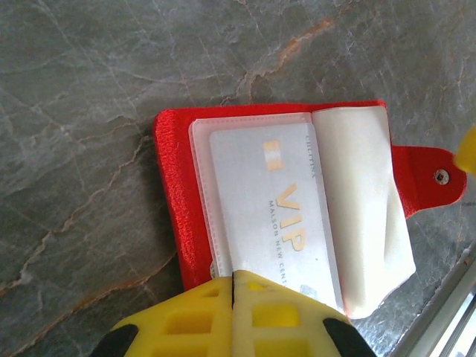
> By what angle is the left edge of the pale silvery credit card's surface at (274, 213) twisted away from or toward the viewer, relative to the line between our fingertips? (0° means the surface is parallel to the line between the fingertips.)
37° toward
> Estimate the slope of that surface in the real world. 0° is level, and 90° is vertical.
1°
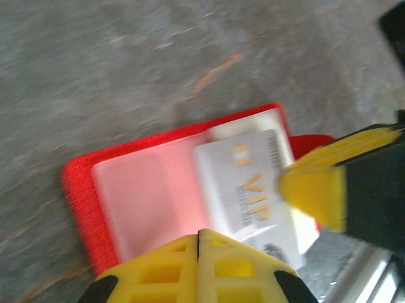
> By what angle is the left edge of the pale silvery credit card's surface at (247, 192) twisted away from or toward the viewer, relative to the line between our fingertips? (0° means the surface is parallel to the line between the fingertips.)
23° toward
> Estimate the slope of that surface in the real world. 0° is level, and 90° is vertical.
15°
